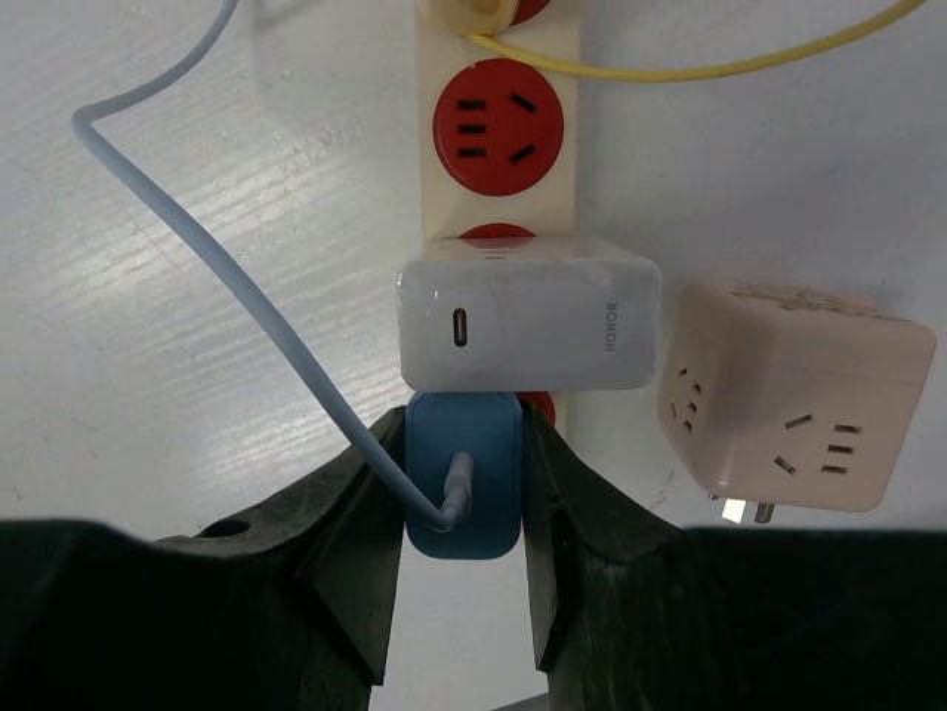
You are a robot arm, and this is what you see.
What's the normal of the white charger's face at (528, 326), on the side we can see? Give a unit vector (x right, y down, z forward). [-0.01, 0.26, -0.96]
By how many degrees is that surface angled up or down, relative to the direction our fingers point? 35° up
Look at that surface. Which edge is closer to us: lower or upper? upper
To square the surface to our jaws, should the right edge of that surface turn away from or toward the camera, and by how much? turn it 1° toward the camera
